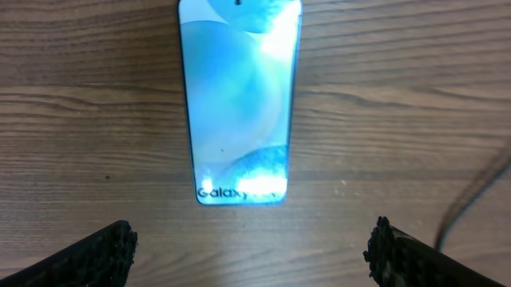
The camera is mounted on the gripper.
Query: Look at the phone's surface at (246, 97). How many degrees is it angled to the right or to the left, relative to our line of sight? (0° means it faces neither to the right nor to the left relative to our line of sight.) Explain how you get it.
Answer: Normal (right, down, forward): [0.04, 0.42, -0.90]
Result: 0°
